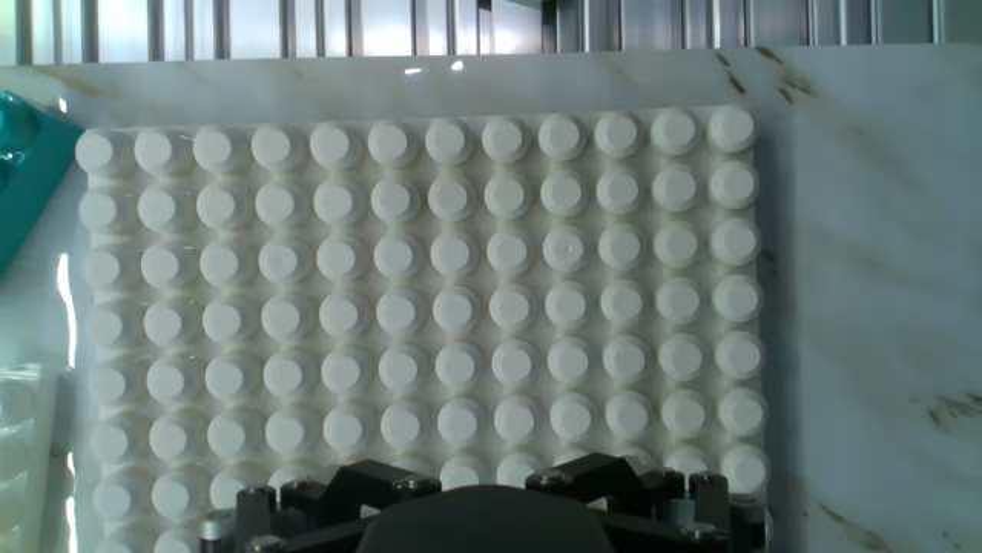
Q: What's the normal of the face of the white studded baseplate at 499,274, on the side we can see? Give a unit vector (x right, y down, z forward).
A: x=0.01, y=0.02, z=-1.00
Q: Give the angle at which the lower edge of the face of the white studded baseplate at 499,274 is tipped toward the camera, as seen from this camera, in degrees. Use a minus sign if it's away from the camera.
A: -1
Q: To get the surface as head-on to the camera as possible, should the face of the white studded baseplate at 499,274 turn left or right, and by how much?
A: turn it left by 1°
